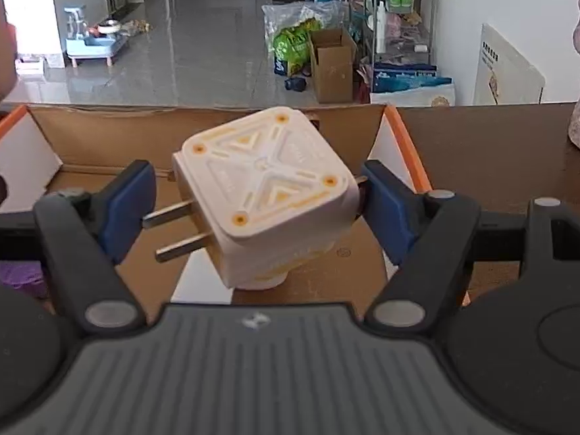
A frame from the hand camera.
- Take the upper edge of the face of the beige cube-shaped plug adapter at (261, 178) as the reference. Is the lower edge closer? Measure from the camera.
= yes
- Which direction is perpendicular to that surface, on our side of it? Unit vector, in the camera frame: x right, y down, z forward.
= x=0.02, y=-0.53, z=-0.85
